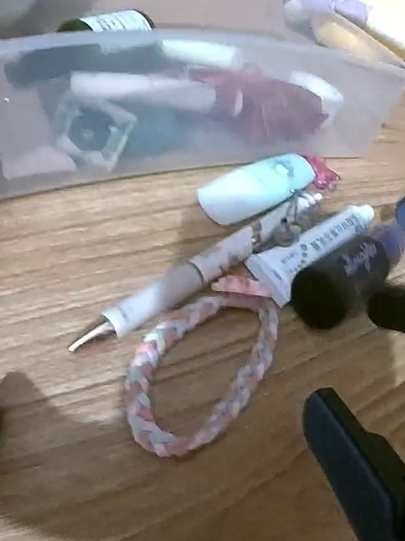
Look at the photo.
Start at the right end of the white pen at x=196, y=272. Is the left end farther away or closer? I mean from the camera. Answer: Closer
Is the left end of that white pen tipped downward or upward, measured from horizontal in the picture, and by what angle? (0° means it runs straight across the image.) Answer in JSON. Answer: {"direction": "down", "degrees": 33}
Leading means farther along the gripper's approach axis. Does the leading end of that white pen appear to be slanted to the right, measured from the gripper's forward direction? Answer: Yes
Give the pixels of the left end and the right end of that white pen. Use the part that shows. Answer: x=70, y=352 and x=320, y=192
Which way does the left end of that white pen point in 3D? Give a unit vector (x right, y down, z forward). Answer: [-0.71, 0.46, -0.53]
